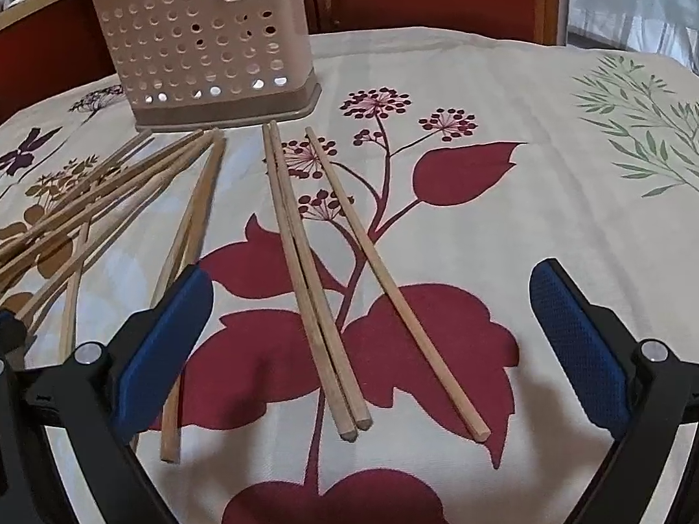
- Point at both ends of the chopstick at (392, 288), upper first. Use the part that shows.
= (305, 128) and (483, 441)
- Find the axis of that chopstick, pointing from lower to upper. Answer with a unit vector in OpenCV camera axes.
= [-0.32, -0.67, 0.67]
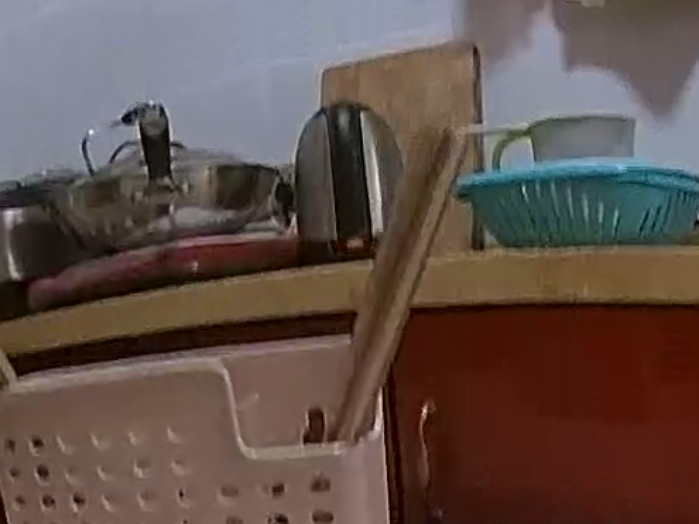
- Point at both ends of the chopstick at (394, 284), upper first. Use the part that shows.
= (446, 125) and (344, 445)
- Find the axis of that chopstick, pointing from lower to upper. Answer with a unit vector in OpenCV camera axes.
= [0.24, -0.89, -0.39]
